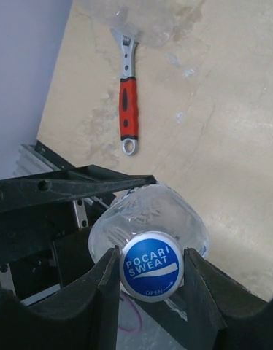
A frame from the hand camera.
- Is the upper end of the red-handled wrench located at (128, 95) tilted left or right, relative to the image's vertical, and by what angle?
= 1° left.
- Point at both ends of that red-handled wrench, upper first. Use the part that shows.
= (127, 29) and (129, 155)
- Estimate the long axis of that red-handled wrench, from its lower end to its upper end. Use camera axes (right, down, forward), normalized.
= (-0.02, -1.00, 0.00)
